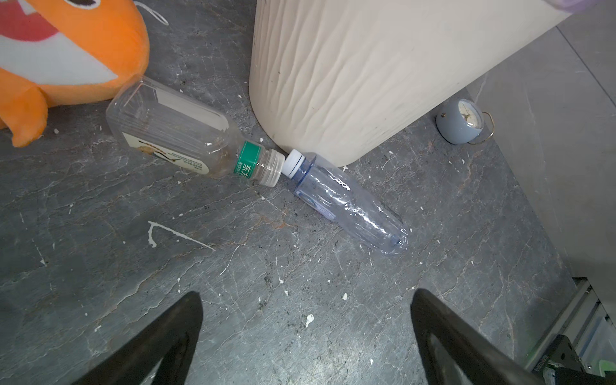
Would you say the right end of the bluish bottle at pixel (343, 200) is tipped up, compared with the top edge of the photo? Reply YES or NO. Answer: NO
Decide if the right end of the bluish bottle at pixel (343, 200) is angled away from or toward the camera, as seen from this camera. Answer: Away.
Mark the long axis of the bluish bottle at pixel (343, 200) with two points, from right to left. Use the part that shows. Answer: (405, 249) and (287, 156)
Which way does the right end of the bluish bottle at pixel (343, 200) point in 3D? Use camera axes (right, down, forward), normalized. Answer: x=0.80, y=0.59, z=0.10
